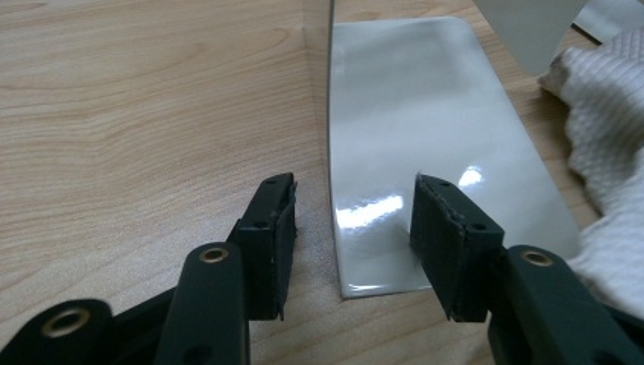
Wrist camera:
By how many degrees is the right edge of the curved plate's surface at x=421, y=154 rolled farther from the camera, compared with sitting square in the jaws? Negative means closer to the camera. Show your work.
Normal (right, down, forward): [0.02, -0.51, -0.86]
Line between the fingertips: [1.00, 0.00, 0.00]
Result: 1

